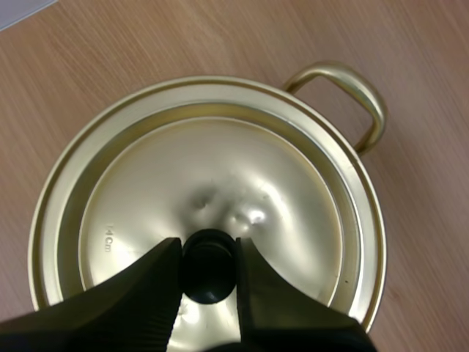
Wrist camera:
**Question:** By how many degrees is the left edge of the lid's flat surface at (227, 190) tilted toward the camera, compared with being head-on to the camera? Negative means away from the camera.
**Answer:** -3

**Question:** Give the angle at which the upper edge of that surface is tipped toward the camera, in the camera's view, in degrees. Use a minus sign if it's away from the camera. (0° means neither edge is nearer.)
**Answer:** 3

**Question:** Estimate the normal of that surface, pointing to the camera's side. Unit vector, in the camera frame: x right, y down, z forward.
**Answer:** (-0.03, 0.00, -1.00)

